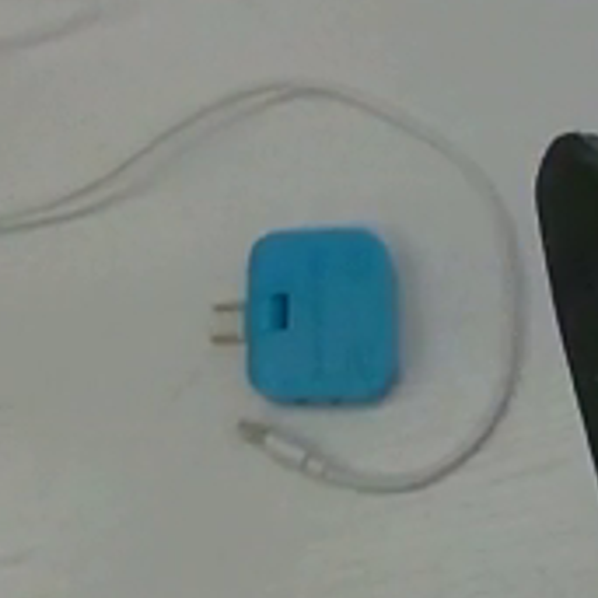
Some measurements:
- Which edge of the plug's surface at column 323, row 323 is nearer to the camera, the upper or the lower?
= the lower edge
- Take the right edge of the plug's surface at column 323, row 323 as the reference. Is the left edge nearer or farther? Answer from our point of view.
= farther
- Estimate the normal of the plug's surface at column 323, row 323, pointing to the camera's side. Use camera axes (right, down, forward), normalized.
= (-0.20, -0.26, -0.94)
